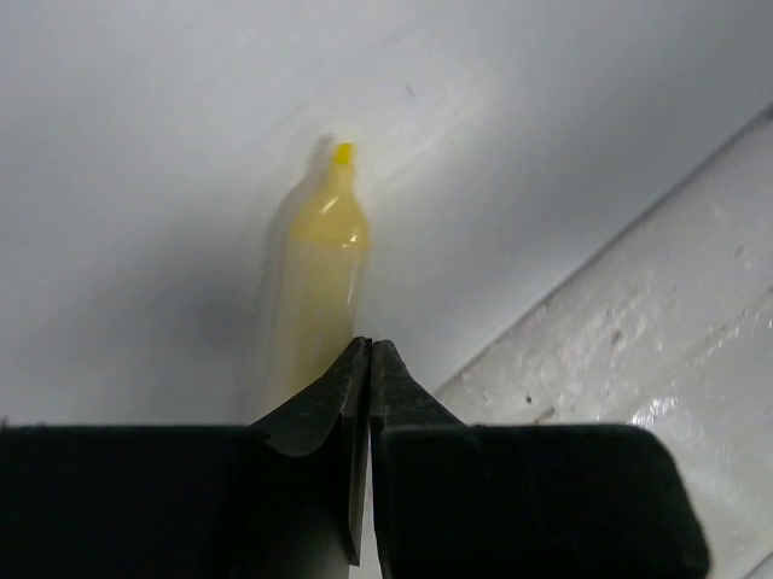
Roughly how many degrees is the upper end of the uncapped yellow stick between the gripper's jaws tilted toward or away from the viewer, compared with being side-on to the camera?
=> toward by 19 deg
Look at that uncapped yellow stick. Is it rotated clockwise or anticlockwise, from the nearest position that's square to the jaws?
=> clockwise
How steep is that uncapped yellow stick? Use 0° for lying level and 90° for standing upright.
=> 1 deg
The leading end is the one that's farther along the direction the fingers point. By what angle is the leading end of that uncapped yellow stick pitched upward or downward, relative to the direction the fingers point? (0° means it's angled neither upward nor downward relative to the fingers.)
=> up by 58 deg
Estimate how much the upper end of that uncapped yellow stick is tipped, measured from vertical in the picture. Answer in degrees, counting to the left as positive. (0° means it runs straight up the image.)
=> -11
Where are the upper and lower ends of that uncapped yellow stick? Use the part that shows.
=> 348,143 and 296,410
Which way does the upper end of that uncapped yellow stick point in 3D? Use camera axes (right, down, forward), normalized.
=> x=0.22, y=-0.93, z=-0.30
